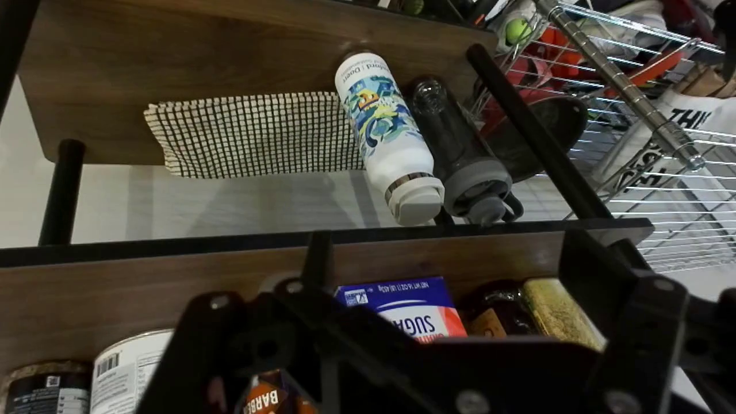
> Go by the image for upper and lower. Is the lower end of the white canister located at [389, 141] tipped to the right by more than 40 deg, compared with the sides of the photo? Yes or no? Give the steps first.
Ends: lower [422, 223]; upper [353, 54]
Result: no
